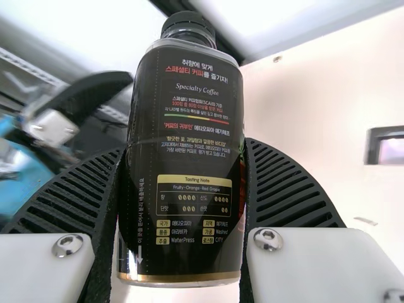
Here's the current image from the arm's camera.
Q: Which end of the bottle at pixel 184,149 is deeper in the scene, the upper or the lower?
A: Upper
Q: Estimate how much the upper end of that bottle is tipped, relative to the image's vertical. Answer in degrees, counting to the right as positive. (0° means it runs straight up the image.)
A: 2
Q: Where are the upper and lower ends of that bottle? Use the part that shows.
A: 189,11 and 179,286
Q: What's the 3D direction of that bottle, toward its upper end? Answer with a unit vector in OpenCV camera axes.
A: x=0.02, y=-0.97, z=0.23
